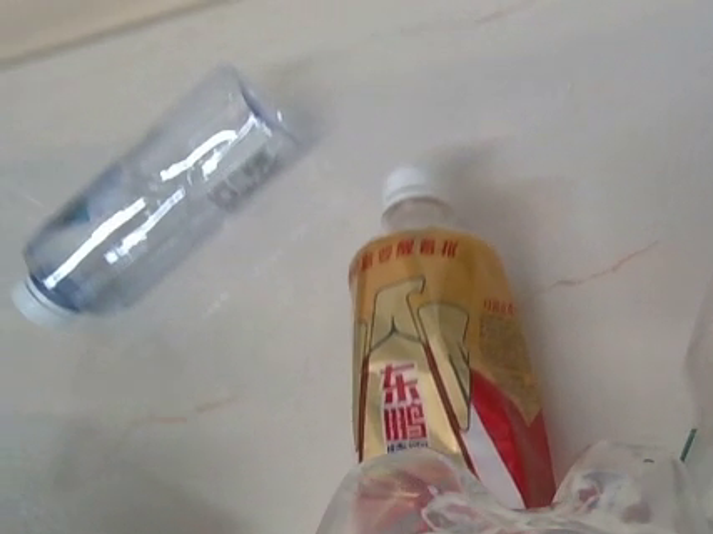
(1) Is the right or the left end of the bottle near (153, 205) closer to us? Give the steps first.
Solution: Ends: right (265, 99); left (32, 321)
Axis, left to right (right, down, forward): (0.73, -0.65, -0.20)
Result: the right end
